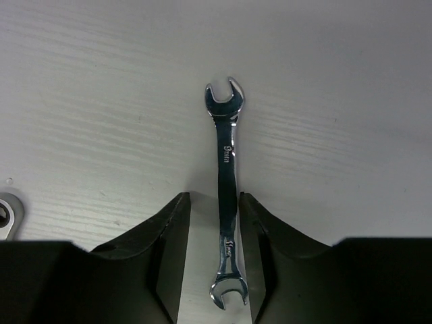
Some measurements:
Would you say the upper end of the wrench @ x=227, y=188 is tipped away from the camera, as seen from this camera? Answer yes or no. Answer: No.
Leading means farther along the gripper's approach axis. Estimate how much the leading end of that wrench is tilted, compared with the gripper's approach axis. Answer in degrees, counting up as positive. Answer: 54
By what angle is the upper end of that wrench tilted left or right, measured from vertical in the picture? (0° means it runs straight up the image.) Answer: 2 deg left.
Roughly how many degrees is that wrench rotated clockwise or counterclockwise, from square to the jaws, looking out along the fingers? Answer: 2 deg counterclockwise.
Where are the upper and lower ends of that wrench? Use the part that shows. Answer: x=223, y=77 and x=231, y=309
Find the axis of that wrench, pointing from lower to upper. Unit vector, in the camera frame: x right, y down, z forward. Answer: [-0.04, -0.97, -0.23]
